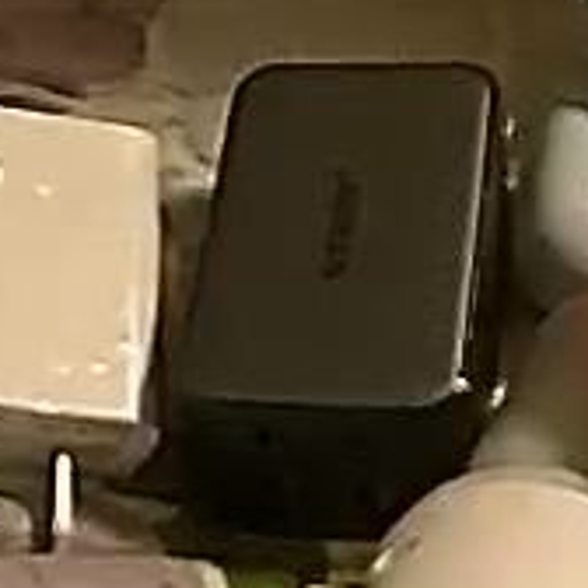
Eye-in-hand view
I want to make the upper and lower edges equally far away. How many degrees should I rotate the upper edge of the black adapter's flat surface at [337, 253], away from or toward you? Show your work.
Normal (right, down, forward): x=-0.12, y=-0.56, z=-0.82
Result: Turn it toward me by 35°.
